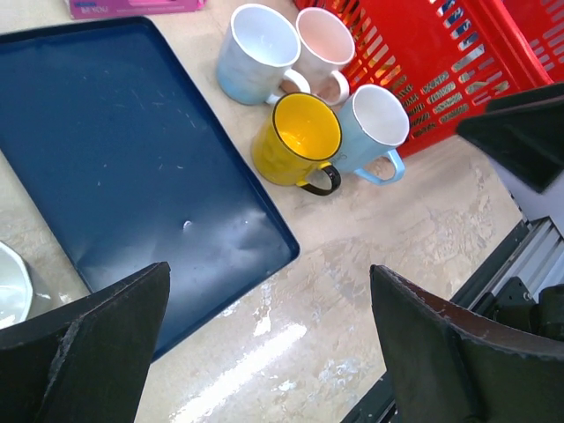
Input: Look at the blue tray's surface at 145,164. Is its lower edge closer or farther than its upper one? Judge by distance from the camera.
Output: closer
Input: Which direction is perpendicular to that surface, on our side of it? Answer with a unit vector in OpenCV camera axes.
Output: (0.40, -0.30, -0.87)
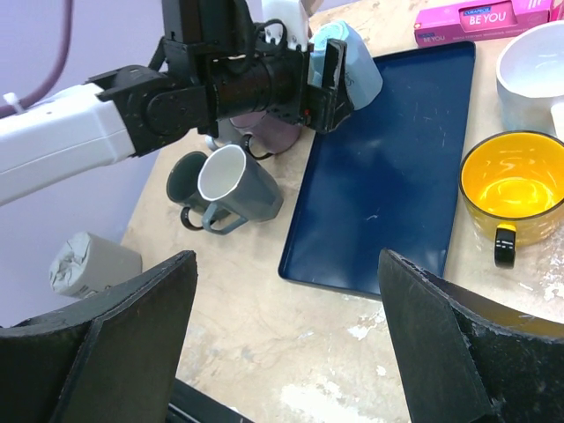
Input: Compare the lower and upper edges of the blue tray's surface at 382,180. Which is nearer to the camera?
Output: the lower edge
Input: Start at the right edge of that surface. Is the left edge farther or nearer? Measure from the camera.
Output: farther
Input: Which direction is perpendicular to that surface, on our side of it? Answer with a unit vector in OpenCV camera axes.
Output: (-0.53, -0.39, -0.75)
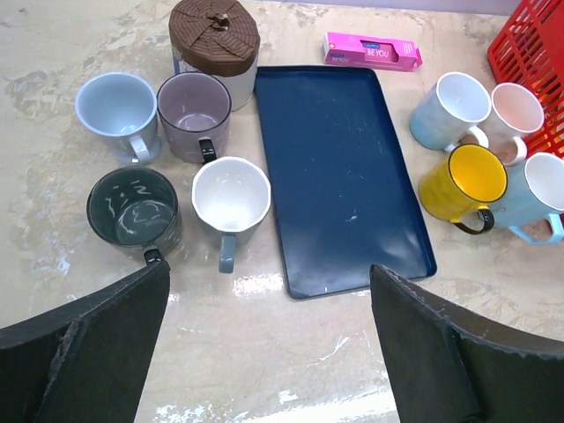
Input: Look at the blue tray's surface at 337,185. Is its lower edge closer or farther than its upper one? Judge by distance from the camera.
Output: closer
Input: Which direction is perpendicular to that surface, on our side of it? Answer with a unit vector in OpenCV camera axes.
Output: (0.16, -0.34, -0.93)
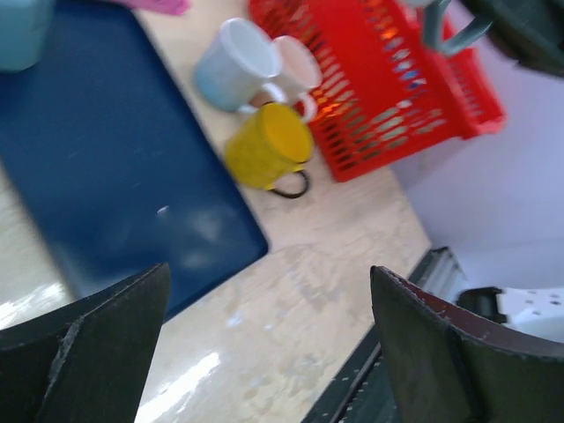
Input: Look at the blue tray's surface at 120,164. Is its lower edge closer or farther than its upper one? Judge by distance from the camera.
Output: closer
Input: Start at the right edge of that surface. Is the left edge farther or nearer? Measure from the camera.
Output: nearer
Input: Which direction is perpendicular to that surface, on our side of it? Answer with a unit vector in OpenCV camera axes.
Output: (0.64, -0.37, -0.67)
